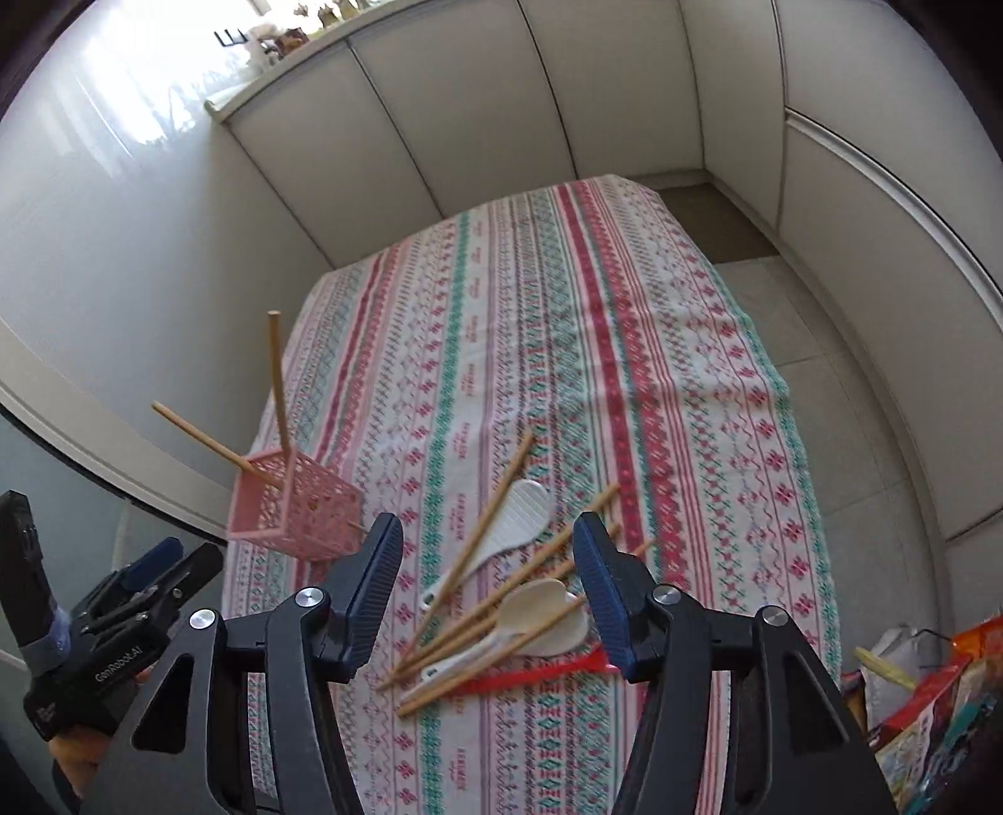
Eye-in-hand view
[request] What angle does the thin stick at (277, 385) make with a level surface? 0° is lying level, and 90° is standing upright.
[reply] 50 degrees
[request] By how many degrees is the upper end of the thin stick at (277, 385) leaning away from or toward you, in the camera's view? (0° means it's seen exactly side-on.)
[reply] 28 degrees toward
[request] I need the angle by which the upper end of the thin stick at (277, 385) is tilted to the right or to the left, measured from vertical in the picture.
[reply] 6 degrees left
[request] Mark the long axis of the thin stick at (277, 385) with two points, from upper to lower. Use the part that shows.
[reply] (273, 310) and (288, 460)
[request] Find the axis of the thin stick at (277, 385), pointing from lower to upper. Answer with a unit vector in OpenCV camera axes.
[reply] x=0.18, y=-0.86, z=-0.48
